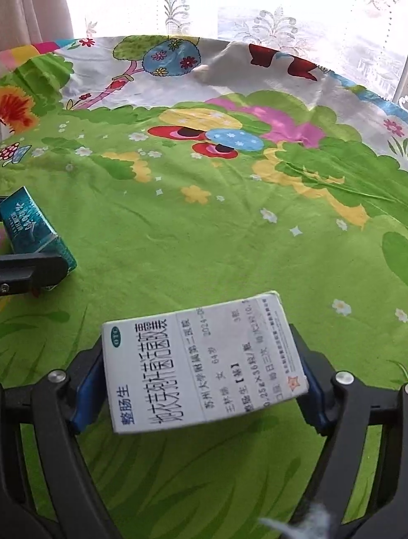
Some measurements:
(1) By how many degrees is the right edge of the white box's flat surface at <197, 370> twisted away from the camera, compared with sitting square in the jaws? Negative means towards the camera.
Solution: 2
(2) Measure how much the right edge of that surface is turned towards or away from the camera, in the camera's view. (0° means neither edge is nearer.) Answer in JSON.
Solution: {"direction": "away", "degrees": 1}
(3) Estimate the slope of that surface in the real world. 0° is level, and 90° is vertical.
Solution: 1 degree
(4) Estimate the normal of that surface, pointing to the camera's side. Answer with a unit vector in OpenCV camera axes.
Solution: [0.05, -0.50, -0.86]
